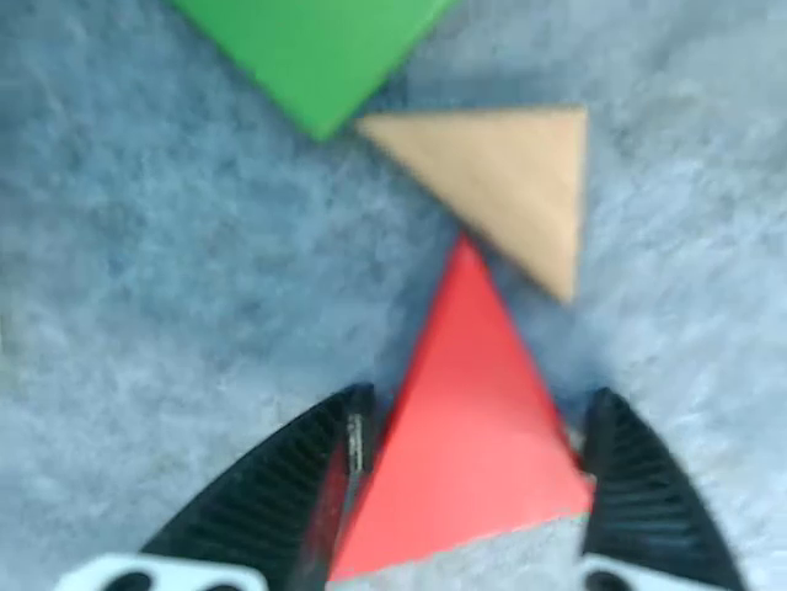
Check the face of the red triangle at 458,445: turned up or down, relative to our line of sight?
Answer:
down
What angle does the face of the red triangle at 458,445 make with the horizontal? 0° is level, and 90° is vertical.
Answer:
1°
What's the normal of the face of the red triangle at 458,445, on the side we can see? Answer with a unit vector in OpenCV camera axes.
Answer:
(-0.07, 0.44, -0.90)
